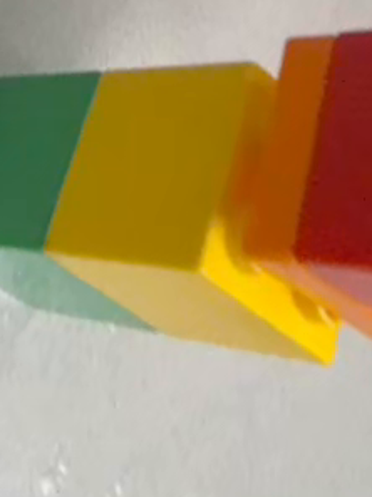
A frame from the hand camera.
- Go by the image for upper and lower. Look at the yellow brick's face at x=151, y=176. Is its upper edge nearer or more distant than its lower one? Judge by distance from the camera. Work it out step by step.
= Normal (right, down, forward): x=-0.64, y=-0.36, z=-0.68
Result: More distant
